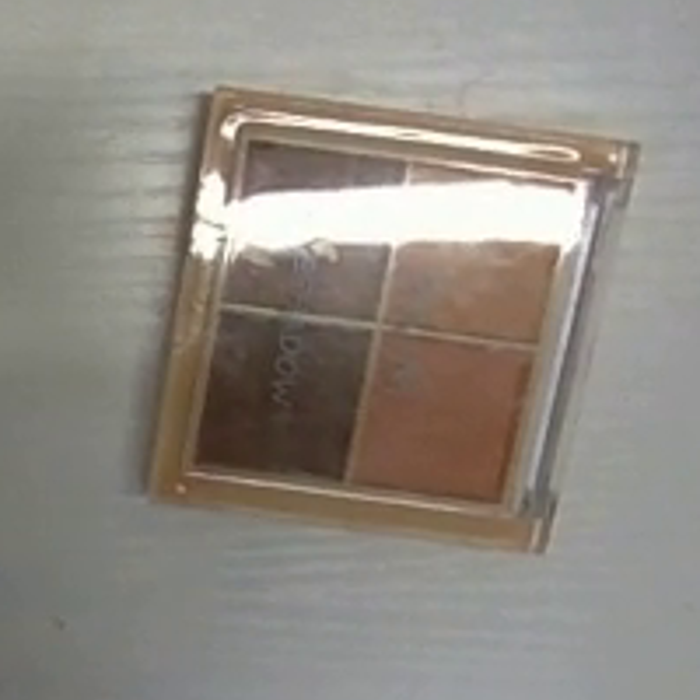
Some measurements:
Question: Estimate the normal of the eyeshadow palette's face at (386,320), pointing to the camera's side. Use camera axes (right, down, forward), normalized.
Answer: (0.21, 0.08, -0.97)

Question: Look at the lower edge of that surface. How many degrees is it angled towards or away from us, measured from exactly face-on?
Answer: 4° away.

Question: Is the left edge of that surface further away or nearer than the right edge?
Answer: Nearer.

